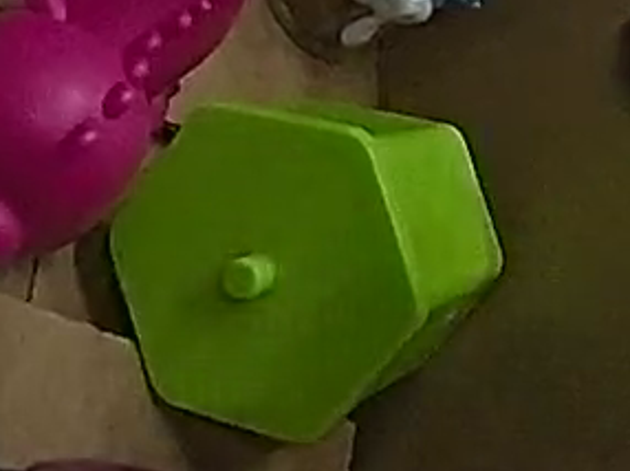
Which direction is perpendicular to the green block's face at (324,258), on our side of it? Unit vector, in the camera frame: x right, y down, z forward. [-0.36, 0.19, -0.91]
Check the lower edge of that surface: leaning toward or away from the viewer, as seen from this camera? Away.
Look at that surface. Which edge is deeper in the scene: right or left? Left.
